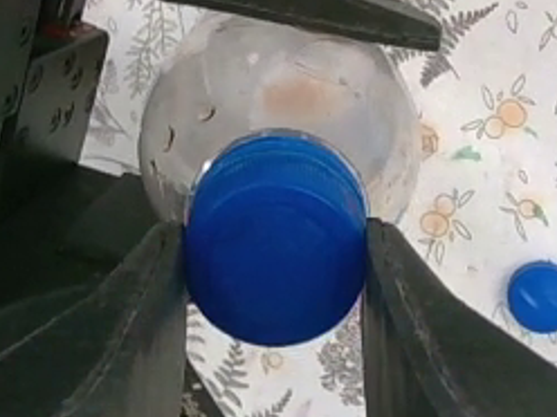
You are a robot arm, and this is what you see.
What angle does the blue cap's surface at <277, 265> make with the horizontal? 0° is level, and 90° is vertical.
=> 19°
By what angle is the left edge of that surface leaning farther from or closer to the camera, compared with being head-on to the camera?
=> farther by 2°
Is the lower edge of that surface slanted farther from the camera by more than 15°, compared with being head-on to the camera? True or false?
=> true
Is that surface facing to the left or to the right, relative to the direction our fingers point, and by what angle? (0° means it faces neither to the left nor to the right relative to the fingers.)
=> left by 1°
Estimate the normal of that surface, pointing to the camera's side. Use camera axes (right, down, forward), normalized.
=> (-0.03, 0.34, -0.94)
